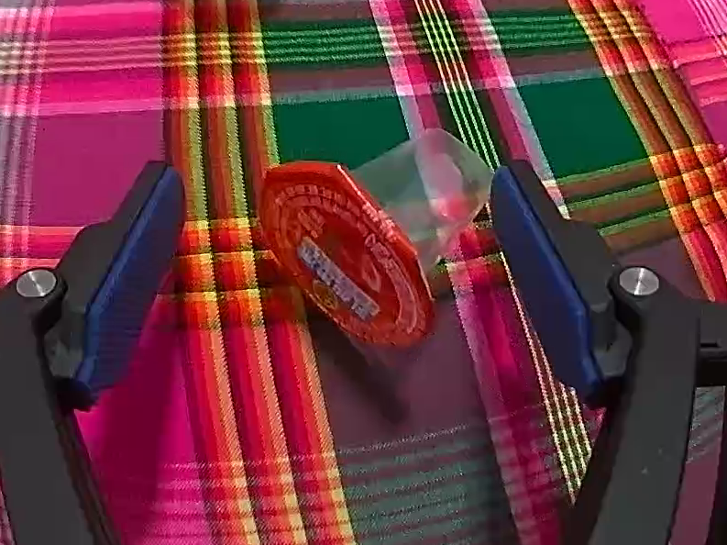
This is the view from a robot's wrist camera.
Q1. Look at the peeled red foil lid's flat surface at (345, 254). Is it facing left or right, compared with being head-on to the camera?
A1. left

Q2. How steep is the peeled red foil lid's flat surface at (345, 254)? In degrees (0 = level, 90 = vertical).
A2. 70 deg

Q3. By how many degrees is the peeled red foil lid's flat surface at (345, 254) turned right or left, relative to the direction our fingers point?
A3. 39 deg left

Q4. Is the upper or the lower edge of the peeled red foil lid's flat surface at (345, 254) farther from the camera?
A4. the lower edge

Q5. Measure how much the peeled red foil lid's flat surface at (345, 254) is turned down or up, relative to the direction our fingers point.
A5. 3 deg down

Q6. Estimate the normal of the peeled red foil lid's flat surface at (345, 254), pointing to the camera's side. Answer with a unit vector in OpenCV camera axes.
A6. [-0.60, 0.54, -0.59]

